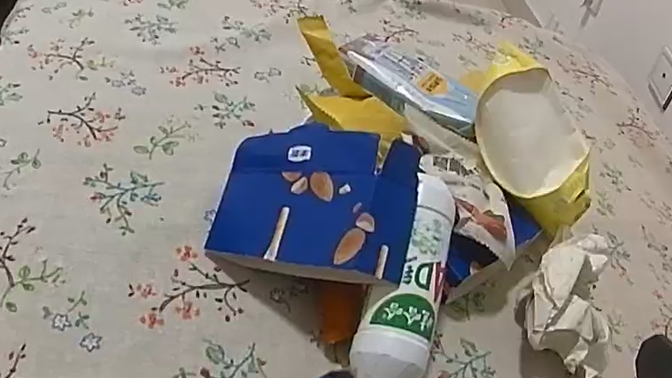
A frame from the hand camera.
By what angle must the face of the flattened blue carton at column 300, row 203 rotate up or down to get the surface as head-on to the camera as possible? turn it down by 29 degrees
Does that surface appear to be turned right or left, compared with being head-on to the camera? left
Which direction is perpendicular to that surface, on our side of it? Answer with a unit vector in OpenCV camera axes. [-0.40, -0.45, -0.80]
